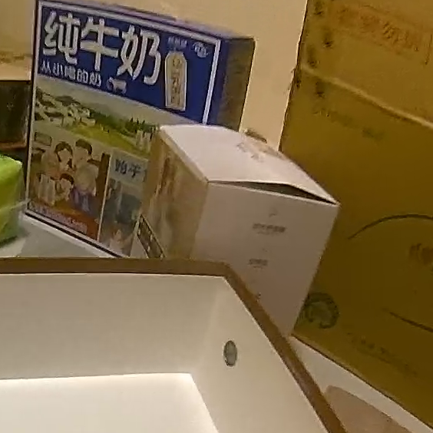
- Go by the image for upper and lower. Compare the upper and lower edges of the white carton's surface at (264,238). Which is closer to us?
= upper
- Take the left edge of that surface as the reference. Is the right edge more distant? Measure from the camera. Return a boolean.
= true
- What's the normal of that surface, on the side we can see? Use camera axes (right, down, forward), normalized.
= x=0.37, y=0.44, z=-0.82
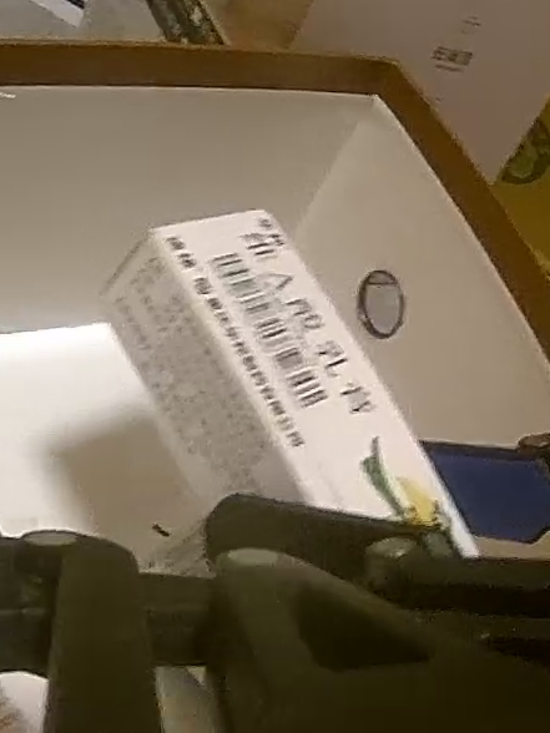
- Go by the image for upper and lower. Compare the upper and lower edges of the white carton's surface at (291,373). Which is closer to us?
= lower
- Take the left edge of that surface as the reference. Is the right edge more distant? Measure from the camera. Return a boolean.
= true
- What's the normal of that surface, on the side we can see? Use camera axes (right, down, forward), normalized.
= x=0.50, y=-0.51, z=-0.70
